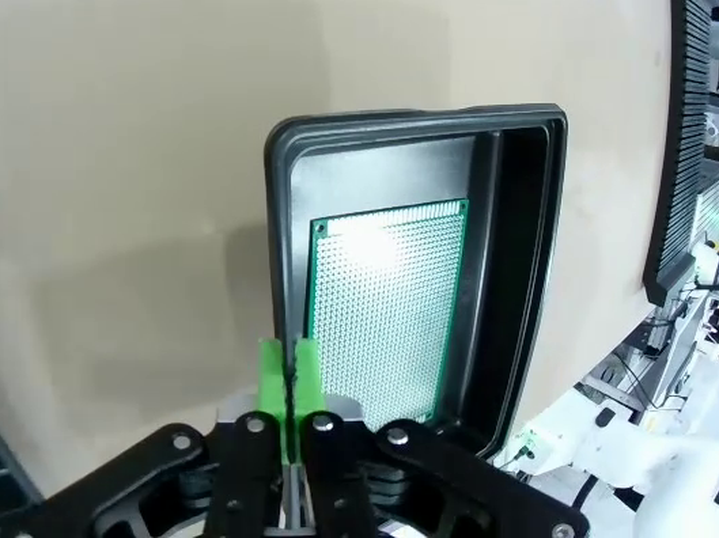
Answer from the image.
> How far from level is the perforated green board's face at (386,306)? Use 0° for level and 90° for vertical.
8°
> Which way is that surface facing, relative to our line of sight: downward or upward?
downward
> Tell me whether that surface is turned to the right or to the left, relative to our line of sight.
to the right
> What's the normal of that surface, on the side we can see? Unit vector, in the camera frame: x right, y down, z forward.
x=0.50, y=0.40, z=-0.77
